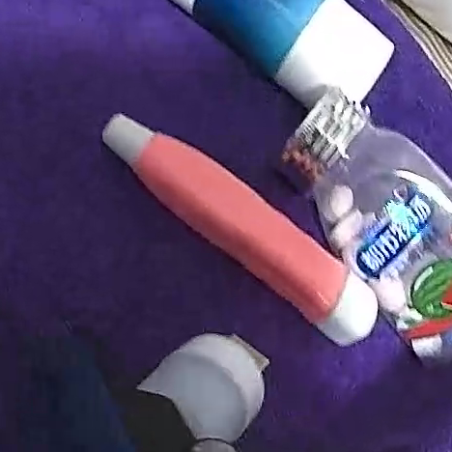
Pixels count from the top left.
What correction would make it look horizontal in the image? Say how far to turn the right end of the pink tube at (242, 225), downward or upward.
Turn it 39° upward
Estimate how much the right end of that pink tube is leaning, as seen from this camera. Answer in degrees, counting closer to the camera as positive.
-8
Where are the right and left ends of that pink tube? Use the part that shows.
(369, 333) and (108, 123)
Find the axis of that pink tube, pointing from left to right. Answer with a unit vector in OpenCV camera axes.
x=0.79, y=0.60, z=0.10
